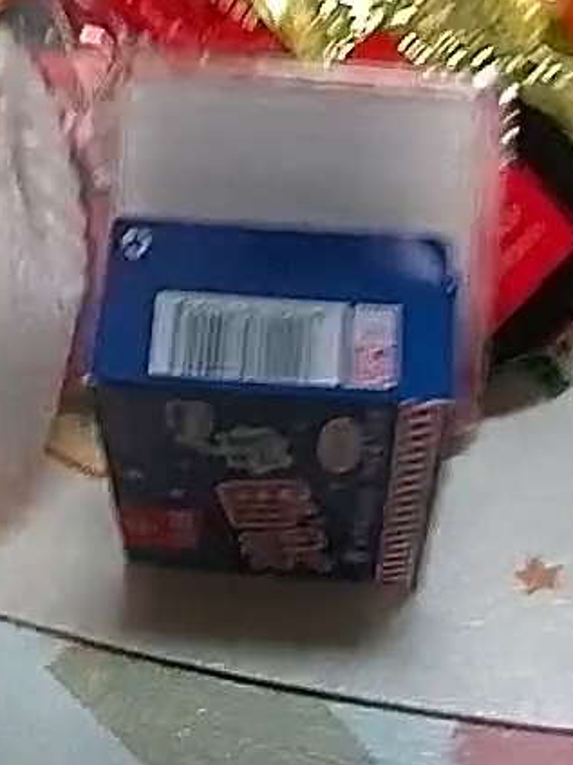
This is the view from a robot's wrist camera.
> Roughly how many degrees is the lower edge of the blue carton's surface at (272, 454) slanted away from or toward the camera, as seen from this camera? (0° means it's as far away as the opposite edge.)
54 deg away
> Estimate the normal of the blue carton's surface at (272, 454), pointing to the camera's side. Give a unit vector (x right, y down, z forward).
(-0.08, 0.77, -0.63)
